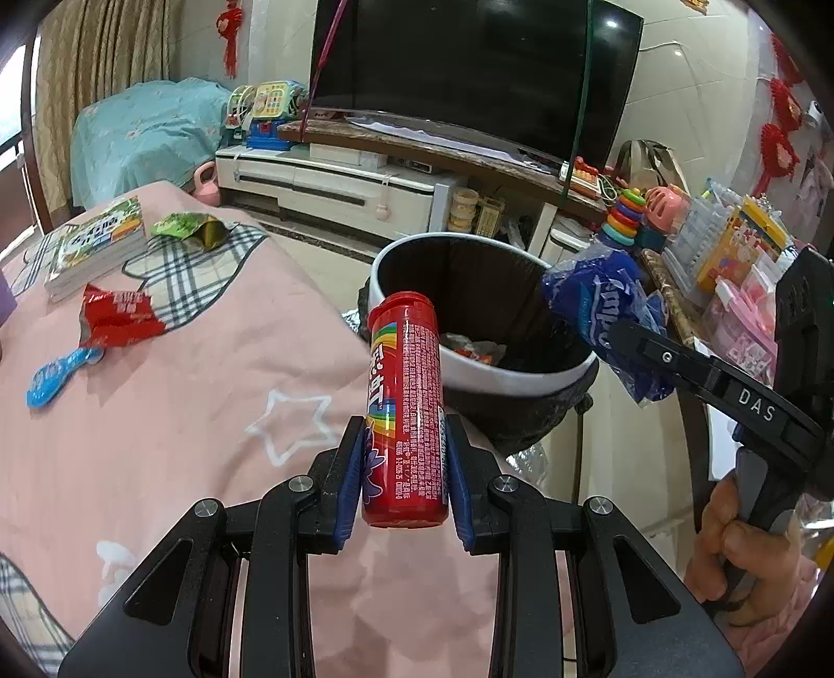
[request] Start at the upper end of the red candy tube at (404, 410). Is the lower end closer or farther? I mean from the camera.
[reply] closer
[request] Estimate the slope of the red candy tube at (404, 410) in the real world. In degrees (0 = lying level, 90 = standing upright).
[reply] 6°
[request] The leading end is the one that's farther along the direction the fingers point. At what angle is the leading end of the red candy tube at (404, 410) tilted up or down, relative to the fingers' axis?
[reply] up by 38°
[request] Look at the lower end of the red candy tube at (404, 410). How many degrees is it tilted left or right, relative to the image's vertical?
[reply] 0°
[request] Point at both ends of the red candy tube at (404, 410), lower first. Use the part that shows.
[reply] (404, 527) and (403, 292)
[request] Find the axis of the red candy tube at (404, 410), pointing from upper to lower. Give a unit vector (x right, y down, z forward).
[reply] [0.03, 0.79, -0.61]
